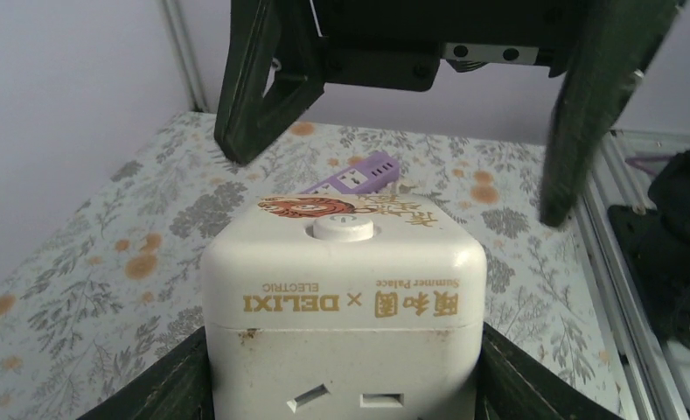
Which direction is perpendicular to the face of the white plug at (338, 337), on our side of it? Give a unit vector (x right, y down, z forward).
(0.03, 0.23, -0.97)
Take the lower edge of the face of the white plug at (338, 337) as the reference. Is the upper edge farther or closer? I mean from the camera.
Closer.
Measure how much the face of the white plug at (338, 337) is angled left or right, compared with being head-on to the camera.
1 degree right.
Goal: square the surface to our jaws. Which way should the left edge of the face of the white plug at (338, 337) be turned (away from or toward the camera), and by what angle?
Turn it 1 degree away from the camera.
